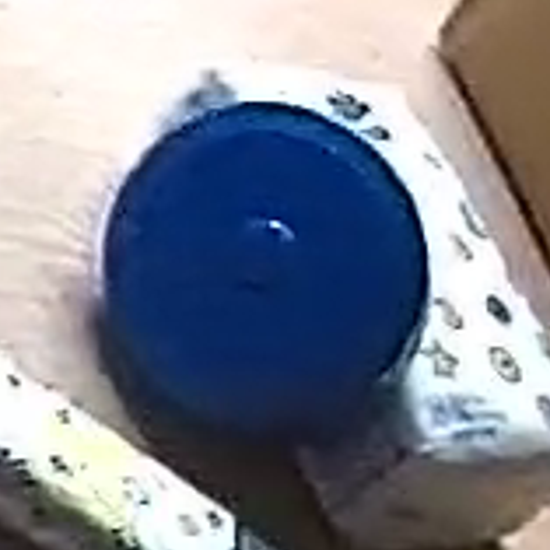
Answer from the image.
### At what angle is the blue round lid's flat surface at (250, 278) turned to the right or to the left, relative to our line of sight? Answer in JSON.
{"direction": "left", "degrees": 6}

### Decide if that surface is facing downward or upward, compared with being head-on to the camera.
Up

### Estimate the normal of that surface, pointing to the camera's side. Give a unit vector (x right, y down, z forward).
x=-0.09, y=-0.30, z=-0.95

